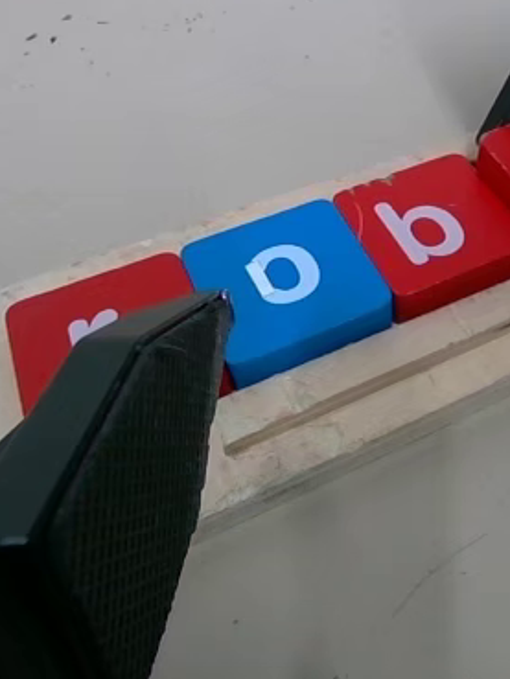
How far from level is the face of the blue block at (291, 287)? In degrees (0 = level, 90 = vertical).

2°.

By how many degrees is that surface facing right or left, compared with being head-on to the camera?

Left by 7°.

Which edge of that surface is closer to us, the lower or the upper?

The lower edge.

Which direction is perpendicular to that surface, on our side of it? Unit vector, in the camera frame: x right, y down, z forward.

[-0.13, -0.57, -0.81]

